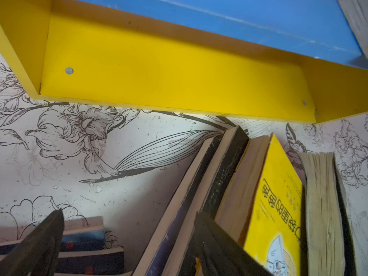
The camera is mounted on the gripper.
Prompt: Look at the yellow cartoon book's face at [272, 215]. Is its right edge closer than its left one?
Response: no

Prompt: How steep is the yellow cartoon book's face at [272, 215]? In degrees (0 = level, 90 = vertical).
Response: 18 degrees

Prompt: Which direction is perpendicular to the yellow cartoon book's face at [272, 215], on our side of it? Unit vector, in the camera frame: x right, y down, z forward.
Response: x=0.76, y=-0.11, z=-0.65

